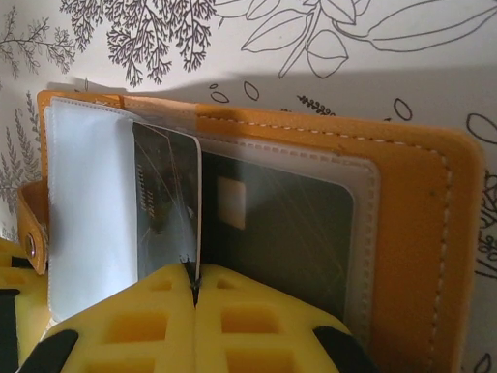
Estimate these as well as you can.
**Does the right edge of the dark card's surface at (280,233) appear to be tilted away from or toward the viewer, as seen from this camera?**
Toward

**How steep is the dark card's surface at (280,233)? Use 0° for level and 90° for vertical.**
3°

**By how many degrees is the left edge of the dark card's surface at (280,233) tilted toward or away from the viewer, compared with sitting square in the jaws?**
Away by 44°

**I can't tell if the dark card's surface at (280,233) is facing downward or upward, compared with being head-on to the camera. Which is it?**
Down

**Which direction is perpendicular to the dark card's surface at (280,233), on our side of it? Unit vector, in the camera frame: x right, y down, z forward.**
x=-0.57, y=0.20, z=-0.79

